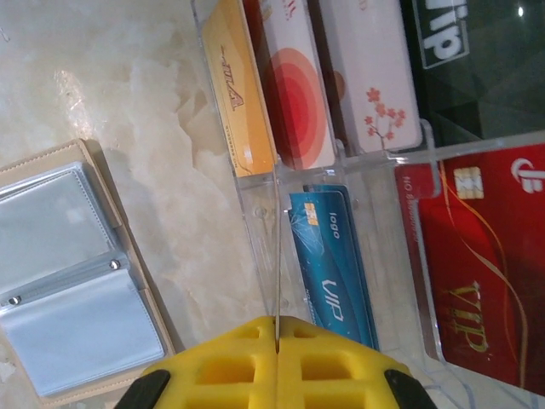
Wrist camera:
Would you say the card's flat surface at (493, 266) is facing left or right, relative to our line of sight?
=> Left.
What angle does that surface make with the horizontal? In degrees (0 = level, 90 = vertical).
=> 53°.
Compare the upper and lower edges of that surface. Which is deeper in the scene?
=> The lower edge.
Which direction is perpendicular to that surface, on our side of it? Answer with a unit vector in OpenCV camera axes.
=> [-0.78, 0.26, -0.57]
